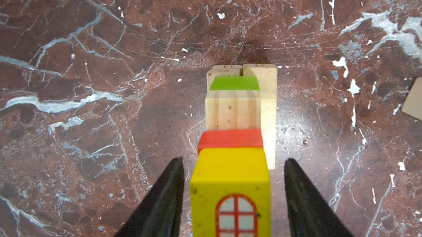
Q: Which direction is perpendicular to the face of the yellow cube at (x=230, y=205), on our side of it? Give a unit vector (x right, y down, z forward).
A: x=-0.15, y=0.37, z=-0.92
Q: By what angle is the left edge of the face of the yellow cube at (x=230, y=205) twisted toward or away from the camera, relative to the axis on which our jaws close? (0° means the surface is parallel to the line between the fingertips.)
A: 3° away from the camera
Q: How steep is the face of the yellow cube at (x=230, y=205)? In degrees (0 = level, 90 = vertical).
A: 2°
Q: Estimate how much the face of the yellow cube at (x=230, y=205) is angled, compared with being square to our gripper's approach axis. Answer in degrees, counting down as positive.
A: -21
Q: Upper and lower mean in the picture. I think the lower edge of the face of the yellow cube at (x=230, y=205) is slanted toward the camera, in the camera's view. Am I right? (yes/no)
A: no
